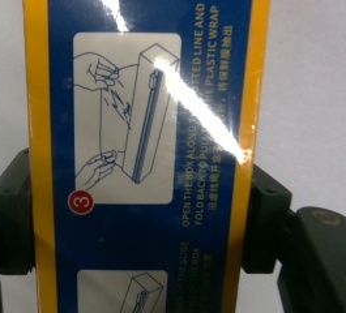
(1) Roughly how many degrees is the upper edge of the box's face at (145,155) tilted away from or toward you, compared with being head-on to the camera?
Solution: toward me by 11 deg
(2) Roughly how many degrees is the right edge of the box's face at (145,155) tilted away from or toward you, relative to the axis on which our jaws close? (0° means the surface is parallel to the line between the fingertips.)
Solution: 0 deg
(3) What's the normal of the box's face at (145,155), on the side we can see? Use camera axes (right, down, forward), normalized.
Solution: (0.22, 0.20, -0.96)
